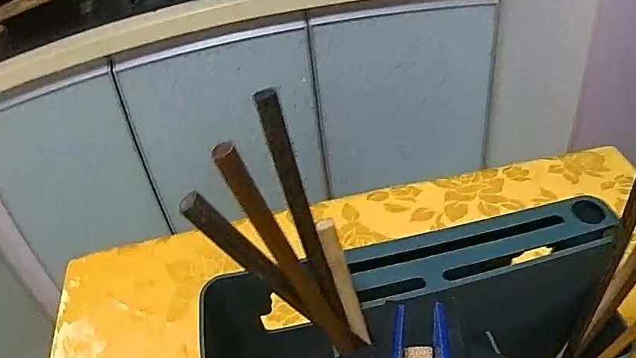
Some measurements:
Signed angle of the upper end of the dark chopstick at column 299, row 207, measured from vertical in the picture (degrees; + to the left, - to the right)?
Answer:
18
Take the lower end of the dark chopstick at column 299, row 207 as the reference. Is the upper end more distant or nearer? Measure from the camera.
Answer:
nearer
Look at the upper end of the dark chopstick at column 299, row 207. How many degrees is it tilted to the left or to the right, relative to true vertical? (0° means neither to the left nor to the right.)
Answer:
to the left by 6°
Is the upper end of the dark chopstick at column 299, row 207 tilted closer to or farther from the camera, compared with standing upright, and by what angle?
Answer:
farther from the camera by 11°
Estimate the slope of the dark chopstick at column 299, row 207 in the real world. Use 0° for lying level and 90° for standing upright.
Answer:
78°
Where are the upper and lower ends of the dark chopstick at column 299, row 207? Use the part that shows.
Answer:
column 264, row 89 and column 339, row 323
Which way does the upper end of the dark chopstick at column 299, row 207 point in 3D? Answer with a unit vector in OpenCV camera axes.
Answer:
[-0.24, -0.85, -0.47]
